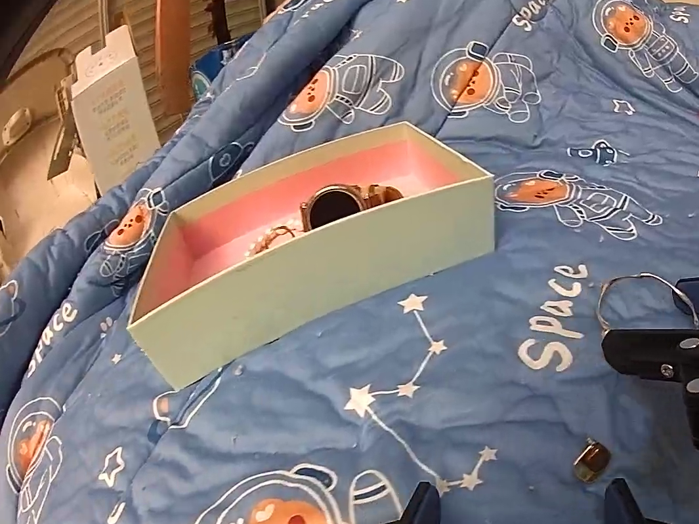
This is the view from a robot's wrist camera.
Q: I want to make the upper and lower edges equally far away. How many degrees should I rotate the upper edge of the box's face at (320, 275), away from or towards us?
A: Turn it away from us by 28°.
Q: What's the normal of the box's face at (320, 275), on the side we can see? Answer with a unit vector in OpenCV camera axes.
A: [0.21, 0.44, -0.87]
